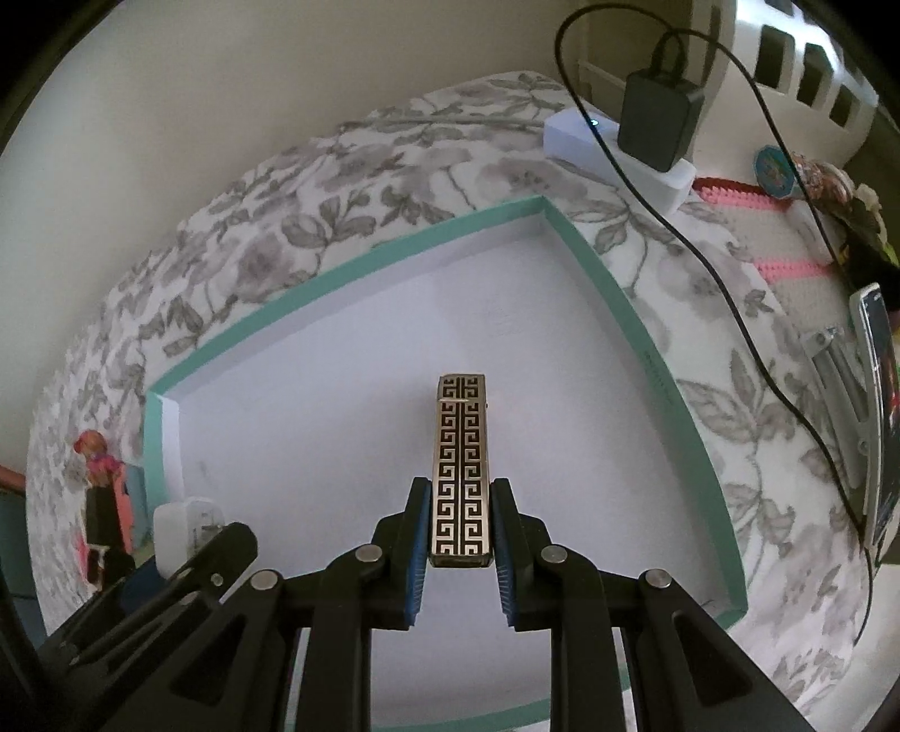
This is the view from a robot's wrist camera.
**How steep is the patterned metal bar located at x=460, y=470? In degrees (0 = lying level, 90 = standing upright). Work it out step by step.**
Ends: upper x=459, y=374; lower x=460, y=567
Axis, lower to upper (right, down, forward): [0.01, -0.68, 0.73]
Up: [-0.17, -0.39, -0.91]
Result: 24°

